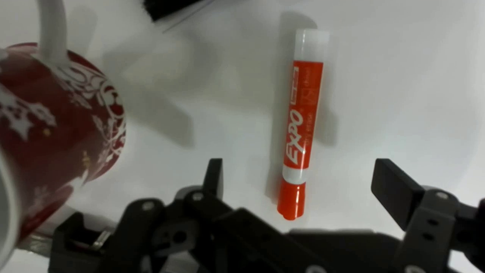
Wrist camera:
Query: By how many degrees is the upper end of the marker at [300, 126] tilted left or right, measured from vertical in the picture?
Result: 7 deg right.
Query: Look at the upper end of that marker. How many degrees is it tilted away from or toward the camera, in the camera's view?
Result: 18 deg toward.
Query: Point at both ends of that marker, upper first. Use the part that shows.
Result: [312, 29] and [288, 219]
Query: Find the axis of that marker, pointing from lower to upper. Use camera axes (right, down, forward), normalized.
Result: (0.05, -0.94, -0.33)
